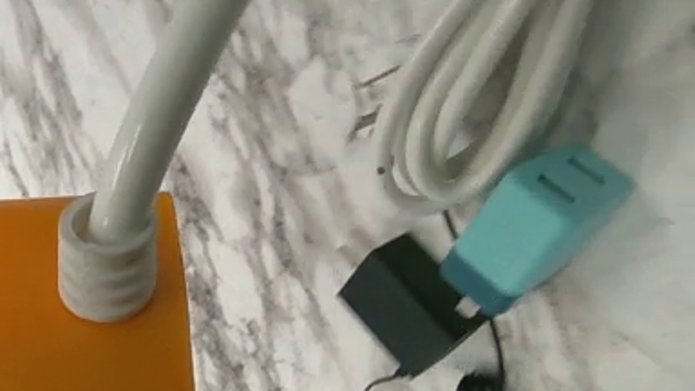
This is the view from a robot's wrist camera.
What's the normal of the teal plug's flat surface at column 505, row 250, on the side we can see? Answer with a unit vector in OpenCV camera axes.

x=-0.70, y=0.15, z=-0.69

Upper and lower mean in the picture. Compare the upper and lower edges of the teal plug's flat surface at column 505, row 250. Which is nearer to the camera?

Upper

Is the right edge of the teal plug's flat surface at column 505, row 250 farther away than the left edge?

No

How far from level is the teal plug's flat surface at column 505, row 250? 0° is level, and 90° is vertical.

10°

